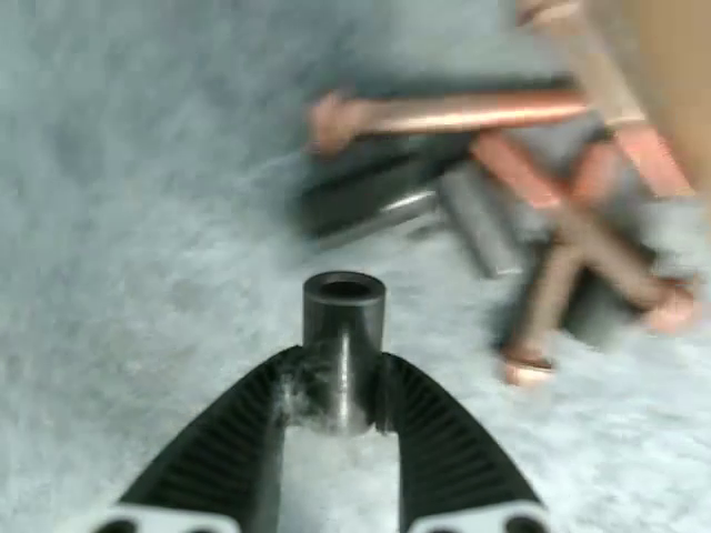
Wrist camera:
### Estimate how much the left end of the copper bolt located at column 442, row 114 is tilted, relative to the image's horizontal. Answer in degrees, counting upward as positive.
-4

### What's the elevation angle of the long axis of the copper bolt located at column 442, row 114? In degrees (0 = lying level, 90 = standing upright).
4 deg.

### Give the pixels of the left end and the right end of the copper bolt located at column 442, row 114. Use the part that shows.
column 310, row 123 and column 587, row 103

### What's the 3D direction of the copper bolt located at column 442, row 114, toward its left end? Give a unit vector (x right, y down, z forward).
[-1.00, 0.09, -0.04]

